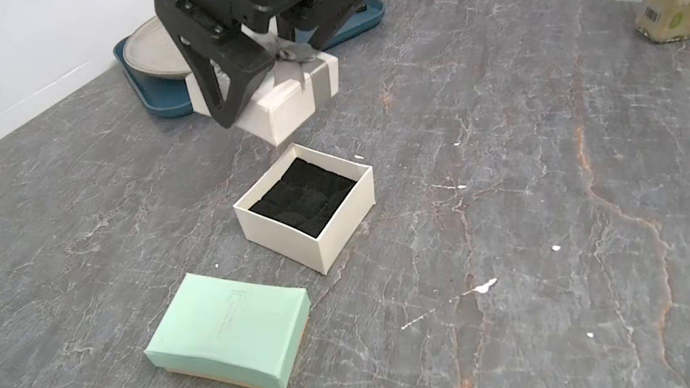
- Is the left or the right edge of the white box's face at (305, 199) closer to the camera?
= right
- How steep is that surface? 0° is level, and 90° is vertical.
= 4°
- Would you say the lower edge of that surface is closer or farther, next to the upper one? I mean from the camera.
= closer
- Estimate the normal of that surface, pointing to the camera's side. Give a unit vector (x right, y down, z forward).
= [-0.15, -0.67, -0.73]
